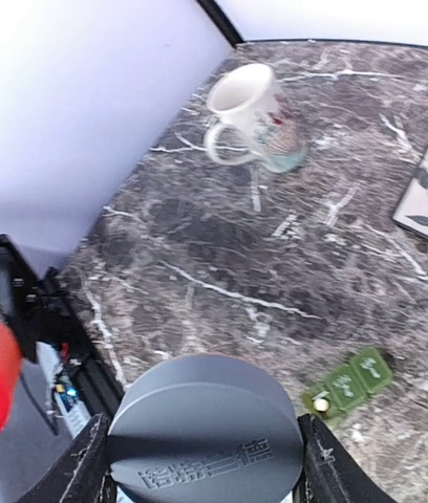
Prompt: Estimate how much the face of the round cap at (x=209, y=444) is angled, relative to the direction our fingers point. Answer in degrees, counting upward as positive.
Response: 19

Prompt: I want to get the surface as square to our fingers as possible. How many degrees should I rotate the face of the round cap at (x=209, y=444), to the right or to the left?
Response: Turn it right by 2°.

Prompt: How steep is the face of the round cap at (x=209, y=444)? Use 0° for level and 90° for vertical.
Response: 49°.

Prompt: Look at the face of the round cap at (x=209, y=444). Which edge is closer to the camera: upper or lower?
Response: Upper.

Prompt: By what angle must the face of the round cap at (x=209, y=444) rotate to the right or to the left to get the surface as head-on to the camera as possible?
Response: Turn it right by 1°.

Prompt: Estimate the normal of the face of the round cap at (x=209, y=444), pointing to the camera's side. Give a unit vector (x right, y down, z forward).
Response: (0.00, 0.12, -0.99)

